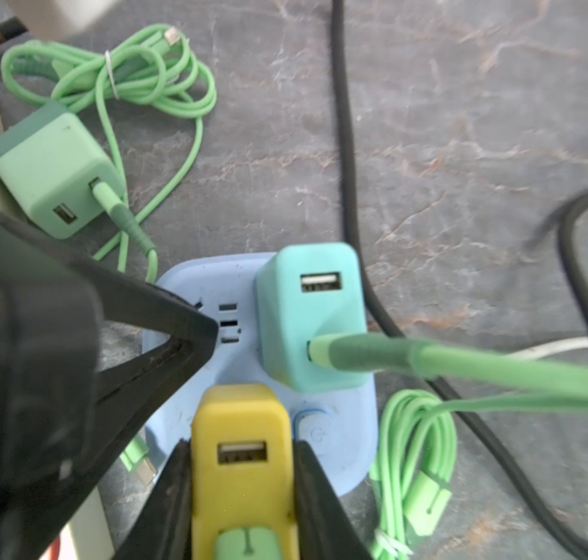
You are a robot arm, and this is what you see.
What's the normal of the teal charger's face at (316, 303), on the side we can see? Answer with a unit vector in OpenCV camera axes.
x=0.23, y=-0.17, z=-0.96
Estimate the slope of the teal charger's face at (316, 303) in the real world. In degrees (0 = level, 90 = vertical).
2 degrees
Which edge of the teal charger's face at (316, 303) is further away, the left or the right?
Right
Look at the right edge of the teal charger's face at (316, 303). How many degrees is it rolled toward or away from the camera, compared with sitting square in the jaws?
4 degrees away
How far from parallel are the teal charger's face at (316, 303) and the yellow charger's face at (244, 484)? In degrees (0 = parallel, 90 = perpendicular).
5 degrees
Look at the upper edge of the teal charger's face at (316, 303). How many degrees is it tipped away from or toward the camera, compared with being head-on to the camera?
6 degrees away
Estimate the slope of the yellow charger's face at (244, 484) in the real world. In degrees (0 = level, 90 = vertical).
7 degrees
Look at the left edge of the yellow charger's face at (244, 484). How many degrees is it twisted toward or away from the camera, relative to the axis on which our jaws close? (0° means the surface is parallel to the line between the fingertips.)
1 degree away
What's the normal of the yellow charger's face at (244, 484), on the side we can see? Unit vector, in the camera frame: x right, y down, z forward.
x=0.15, y=-0.15, z=-0.98
